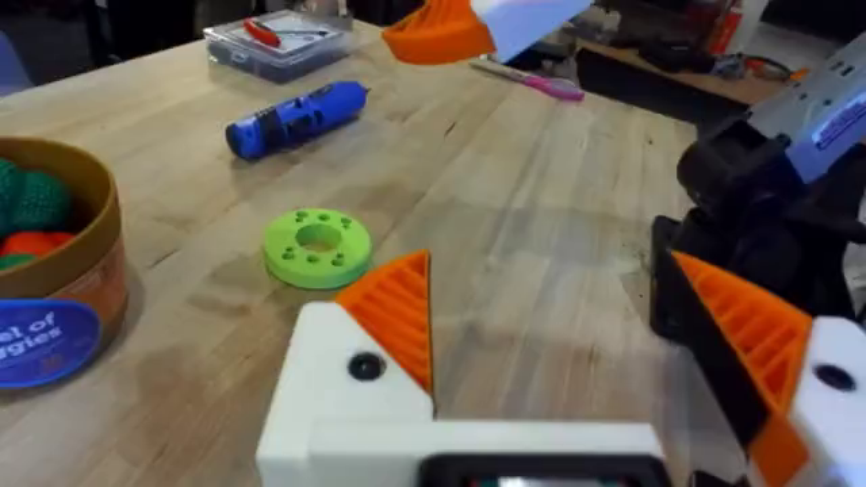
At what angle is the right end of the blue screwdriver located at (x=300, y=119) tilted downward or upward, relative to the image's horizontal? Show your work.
Ends: right (x=367, y=89); left (x=231, y=149)
Result: up by 24 degrees
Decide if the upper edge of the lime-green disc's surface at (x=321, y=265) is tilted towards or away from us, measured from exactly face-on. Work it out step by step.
Normal (right, down, forward): [0.19, -0.76, -0.62]
Result: away
